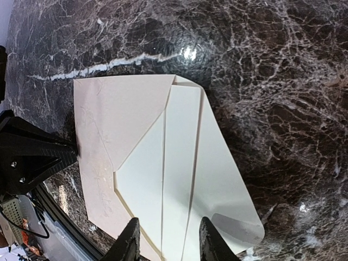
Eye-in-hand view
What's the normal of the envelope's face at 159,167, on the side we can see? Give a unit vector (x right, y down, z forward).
(-0.49, 0.17, -0.85)

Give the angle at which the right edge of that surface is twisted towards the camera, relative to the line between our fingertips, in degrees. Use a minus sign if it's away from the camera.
31

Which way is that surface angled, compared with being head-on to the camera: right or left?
Left

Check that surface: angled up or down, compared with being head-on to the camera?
Down

